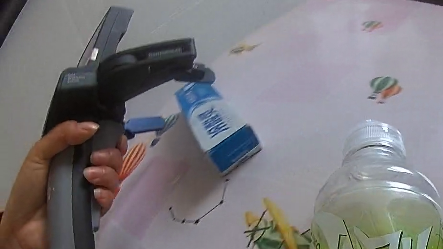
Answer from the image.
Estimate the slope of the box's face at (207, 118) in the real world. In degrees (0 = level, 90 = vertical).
6 deg

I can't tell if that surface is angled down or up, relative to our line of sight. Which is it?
Up

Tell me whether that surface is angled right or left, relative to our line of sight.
Left

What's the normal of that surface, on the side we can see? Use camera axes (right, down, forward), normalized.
[-0.35, -0.79, -0.51]

